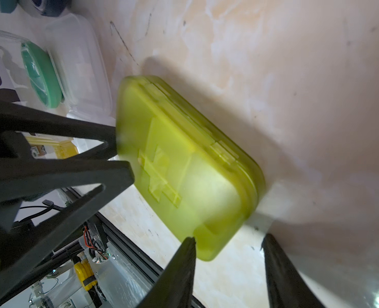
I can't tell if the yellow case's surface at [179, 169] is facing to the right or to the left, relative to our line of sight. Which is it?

To the left

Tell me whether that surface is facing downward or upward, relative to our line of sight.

Downward

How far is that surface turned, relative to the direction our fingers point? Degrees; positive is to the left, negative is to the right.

32

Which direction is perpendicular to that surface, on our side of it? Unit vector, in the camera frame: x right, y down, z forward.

[-0.70, 0.28, -0.65]

